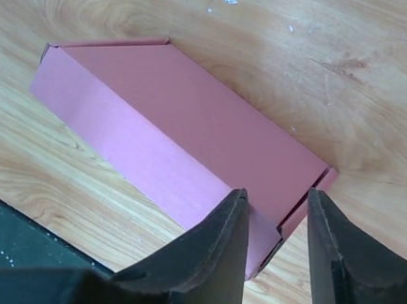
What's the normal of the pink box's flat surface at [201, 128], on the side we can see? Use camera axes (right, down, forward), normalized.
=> (0.44, -0.75, -0.49)
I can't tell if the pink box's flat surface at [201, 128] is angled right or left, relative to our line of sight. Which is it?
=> right
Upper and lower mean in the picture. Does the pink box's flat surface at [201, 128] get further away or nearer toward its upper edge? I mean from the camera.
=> further away
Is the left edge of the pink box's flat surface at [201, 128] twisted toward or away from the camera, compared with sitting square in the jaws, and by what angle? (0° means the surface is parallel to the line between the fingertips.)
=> toward by 32 degrees
